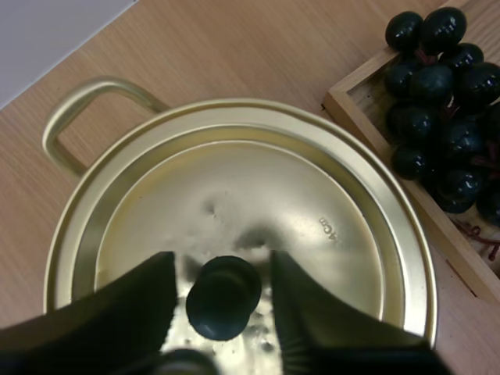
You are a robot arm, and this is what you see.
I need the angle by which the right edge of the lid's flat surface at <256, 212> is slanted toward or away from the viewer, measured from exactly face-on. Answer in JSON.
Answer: {"direction": "toward", "degrees": 6}
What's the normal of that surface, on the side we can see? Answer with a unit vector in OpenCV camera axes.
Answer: [-0.12, -0.04, -0.99]
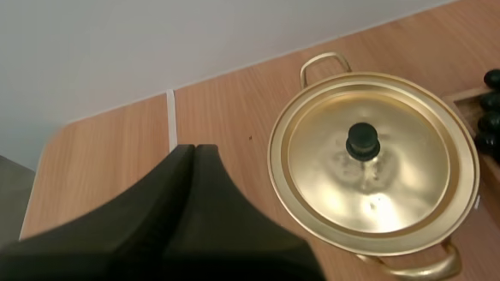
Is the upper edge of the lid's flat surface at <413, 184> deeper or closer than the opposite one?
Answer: deeper
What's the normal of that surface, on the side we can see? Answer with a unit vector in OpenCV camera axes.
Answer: [-0.25, -0.48, -0.84]
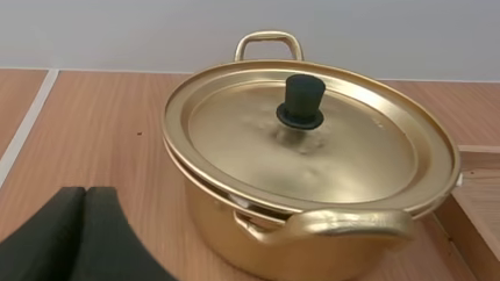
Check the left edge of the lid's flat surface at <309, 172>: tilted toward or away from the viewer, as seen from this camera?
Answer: toward
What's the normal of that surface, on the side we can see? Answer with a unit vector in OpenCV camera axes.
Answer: [0.13, -0.82, -0.56]
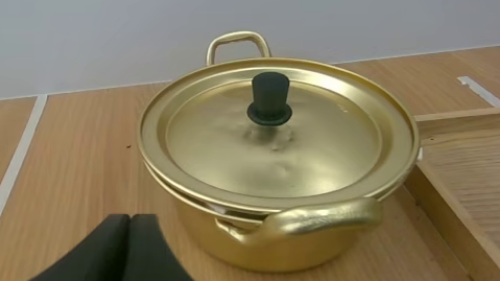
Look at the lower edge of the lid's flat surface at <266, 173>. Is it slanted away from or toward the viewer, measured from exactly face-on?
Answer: toward
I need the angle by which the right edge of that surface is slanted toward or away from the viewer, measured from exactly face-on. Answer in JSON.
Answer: {"direction": "away", "degrees": 3}
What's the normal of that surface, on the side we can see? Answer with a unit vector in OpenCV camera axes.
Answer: [0.00, -0.81, -0.59]
